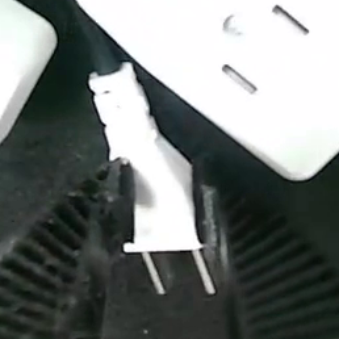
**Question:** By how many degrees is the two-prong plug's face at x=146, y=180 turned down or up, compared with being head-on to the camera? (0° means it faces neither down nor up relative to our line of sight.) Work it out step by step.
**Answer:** Normal (right, down, forward): x=-0.25, y=0.47, z=-0.84
Result: 30° down.

